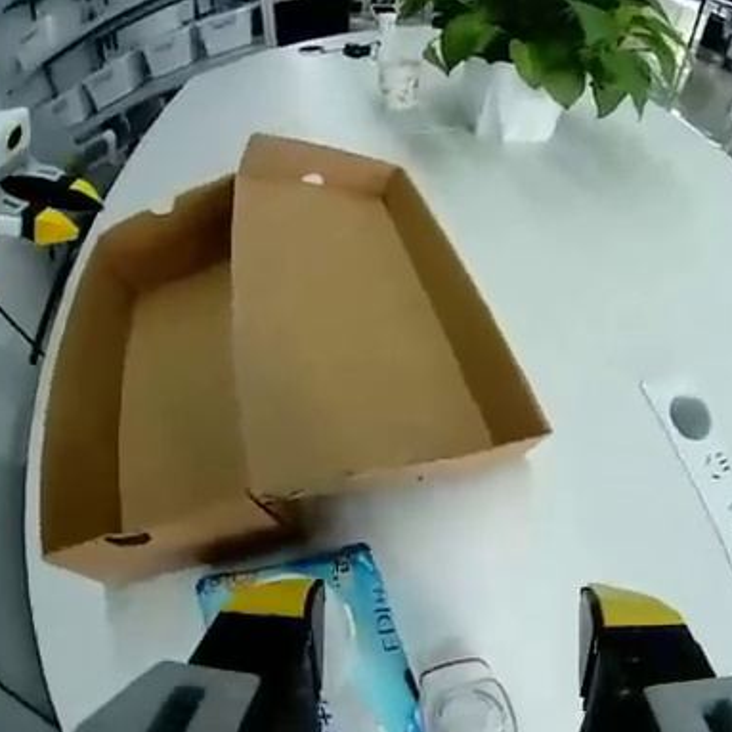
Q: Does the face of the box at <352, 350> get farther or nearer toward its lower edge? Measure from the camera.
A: nearer
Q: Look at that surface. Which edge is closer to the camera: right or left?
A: left
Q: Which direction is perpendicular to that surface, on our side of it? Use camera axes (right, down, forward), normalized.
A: (0.44, -0.59, -0.68)
